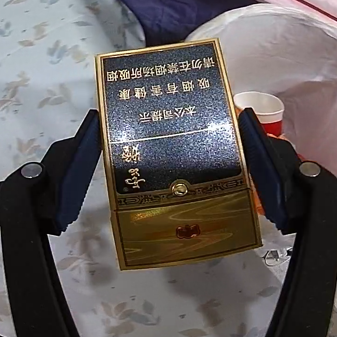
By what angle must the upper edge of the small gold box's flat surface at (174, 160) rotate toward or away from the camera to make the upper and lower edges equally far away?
turn it toward the camera by 3°

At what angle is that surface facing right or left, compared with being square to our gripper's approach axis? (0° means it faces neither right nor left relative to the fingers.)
left by 2°

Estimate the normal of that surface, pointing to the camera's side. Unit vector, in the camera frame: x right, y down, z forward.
[-0.02, -0.02, -1.00]

